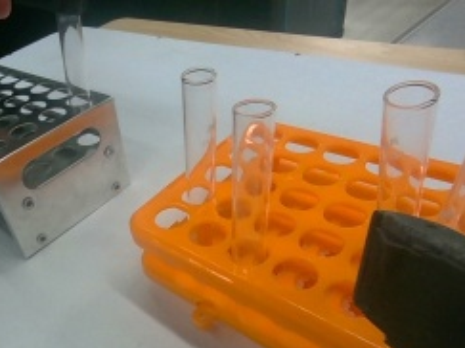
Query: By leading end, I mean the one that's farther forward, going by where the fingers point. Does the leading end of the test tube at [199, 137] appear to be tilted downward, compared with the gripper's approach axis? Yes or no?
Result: Yes
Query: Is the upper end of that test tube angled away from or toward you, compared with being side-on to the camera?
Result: Toward
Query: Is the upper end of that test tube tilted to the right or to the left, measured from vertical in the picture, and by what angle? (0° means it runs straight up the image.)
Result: Left by 1°
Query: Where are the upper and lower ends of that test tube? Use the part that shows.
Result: [197, 67] and [200, 203]
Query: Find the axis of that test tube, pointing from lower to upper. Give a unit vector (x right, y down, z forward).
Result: [0.02, -0.76, -0.65]
